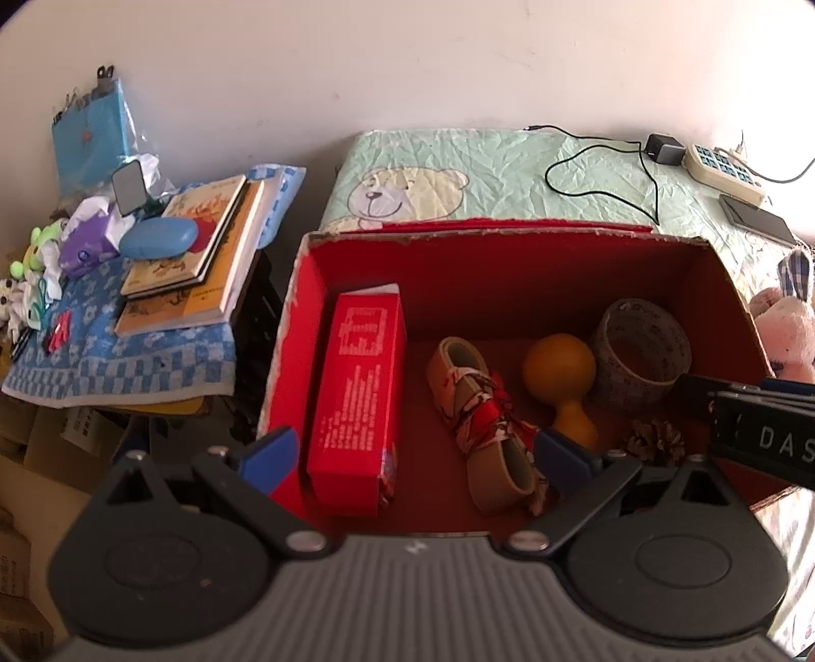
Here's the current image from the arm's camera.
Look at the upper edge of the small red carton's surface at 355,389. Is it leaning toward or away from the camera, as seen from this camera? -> away
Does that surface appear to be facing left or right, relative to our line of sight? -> left
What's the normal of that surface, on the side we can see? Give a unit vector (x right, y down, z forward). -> [-0.10, -0.58, -0.81]
